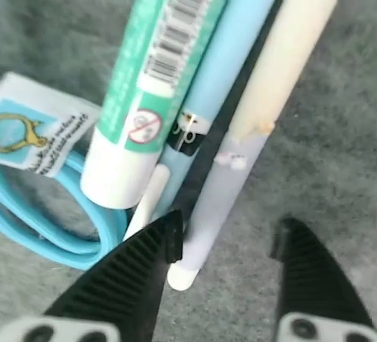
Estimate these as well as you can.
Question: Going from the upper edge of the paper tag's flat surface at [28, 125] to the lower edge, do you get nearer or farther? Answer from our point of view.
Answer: farther

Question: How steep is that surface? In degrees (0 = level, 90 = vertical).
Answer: 25°

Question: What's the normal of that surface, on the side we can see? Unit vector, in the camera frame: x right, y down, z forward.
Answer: x=0.34, y=0.58, z=-0.74

